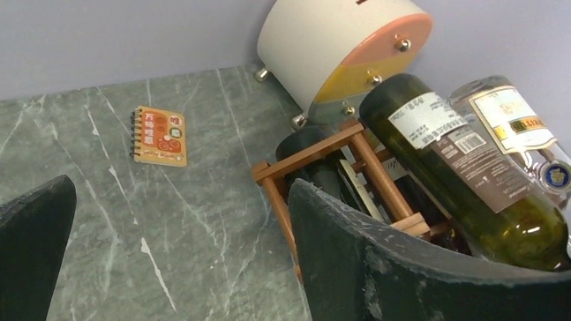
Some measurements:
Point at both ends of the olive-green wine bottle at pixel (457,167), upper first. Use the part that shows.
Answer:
(378,84) and (559,272)
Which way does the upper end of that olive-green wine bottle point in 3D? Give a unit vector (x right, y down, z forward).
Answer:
x=-0.54, y=-0.78, z=0.31
